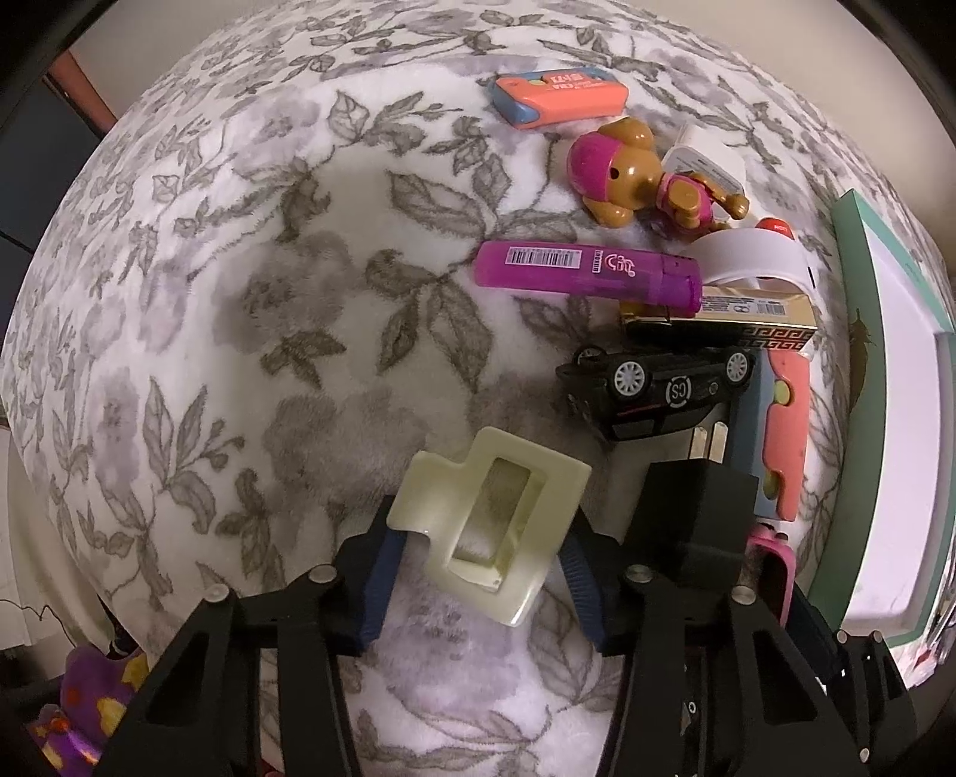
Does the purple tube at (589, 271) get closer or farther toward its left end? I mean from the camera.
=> Farther
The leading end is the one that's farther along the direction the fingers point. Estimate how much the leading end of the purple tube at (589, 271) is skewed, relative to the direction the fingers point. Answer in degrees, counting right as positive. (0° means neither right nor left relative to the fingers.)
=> -65
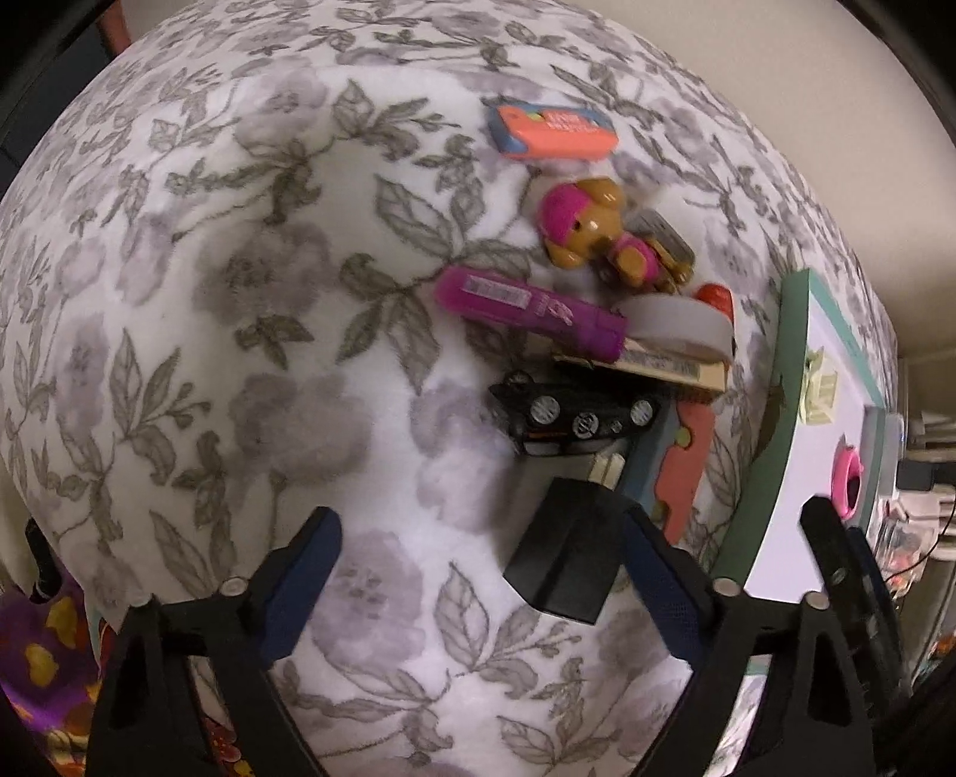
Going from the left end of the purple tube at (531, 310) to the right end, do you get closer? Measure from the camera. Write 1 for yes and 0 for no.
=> 1
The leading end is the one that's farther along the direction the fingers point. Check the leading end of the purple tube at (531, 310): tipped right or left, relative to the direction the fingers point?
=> Left
